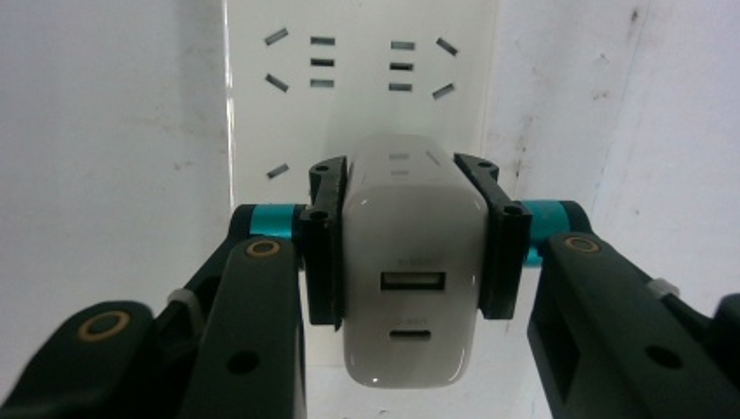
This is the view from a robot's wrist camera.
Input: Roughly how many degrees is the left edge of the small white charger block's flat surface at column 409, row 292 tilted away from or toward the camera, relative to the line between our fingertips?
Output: Toward by 1 degree
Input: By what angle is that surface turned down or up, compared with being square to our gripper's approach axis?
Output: Down by 1 degree
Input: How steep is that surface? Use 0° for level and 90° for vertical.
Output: 5 degrees
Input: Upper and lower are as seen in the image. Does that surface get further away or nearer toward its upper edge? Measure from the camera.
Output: Nearer
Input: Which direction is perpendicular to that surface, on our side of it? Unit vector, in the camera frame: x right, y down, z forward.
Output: (0.02, 0.31, -0.95)
